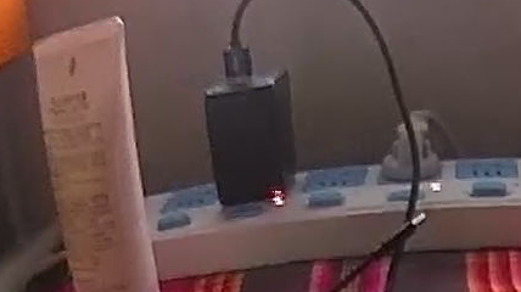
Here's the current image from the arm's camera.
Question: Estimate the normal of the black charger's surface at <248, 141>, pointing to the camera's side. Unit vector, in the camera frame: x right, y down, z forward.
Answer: [-0.08, 0.27, -0.96]

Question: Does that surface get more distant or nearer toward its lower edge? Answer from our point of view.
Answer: More distant.

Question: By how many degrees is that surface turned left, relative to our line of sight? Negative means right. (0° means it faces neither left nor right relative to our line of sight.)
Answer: 6

